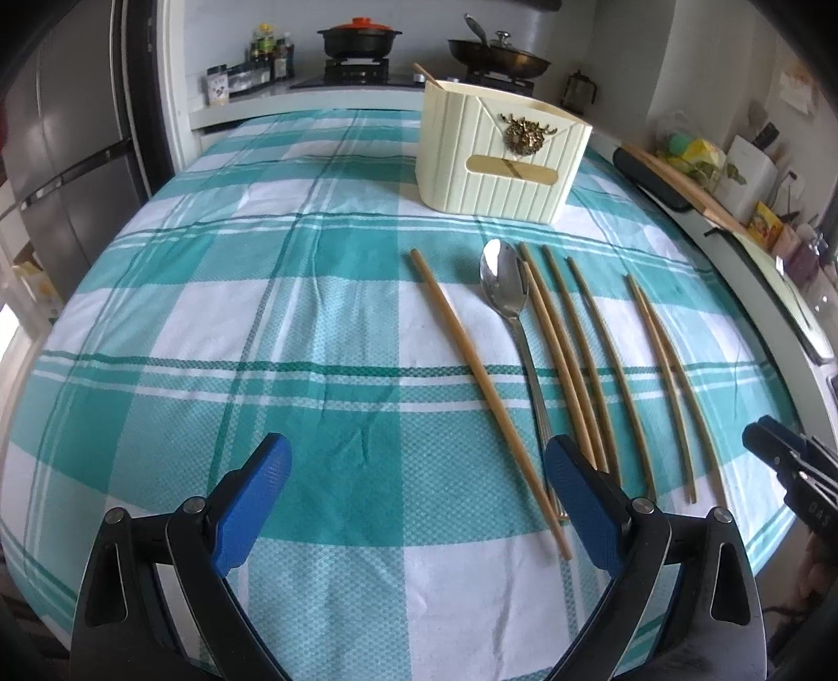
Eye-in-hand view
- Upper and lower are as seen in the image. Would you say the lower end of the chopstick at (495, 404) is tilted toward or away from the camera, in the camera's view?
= toward
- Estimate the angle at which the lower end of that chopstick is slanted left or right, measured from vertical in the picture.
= 27 degrees right
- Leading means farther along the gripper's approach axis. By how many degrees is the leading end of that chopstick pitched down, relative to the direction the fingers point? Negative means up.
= -39
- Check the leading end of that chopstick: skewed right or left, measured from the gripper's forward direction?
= left
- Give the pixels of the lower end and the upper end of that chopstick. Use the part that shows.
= (569, 560) and (412, 249)
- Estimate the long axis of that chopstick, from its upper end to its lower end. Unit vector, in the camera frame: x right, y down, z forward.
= [0.34, 0.76, -0.56]
